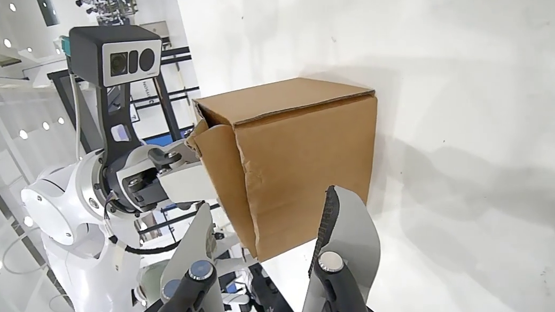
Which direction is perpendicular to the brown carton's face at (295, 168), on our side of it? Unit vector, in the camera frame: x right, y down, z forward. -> [0.39, 0.35, -0.85]
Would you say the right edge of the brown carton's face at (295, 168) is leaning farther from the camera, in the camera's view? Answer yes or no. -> yes
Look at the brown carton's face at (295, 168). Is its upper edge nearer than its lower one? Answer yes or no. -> yes
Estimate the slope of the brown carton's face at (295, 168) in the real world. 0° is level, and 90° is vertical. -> 86 degrees
